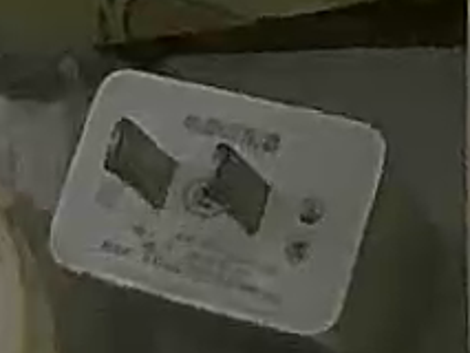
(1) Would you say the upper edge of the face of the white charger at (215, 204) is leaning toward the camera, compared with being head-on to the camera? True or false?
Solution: False.
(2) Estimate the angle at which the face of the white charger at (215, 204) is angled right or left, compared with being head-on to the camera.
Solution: Left by 20°.
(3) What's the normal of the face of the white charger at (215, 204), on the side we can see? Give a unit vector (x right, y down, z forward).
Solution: (-0.31, -0.27, -0.91)
